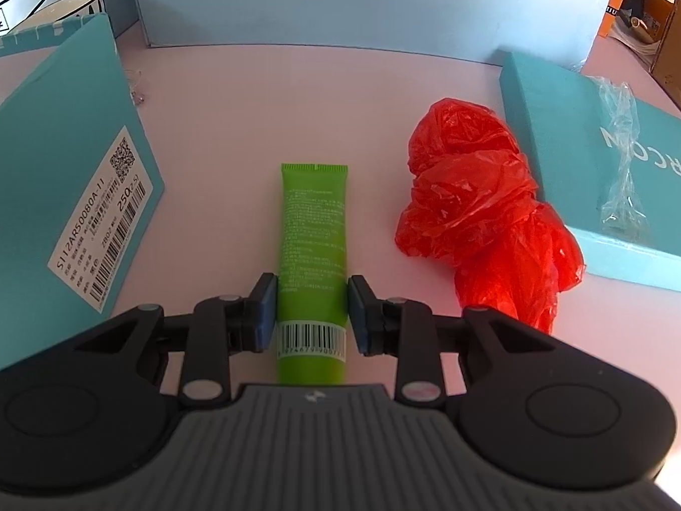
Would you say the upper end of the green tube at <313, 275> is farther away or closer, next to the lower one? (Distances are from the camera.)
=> farther away
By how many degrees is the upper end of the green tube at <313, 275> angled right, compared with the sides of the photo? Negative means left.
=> 2
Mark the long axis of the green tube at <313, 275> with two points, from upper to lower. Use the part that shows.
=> <317, 164> and <310, 385>
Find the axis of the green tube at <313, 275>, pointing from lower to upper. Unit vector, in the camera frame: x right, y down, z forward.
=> x=-0.02, y=-0.84, z=0.55
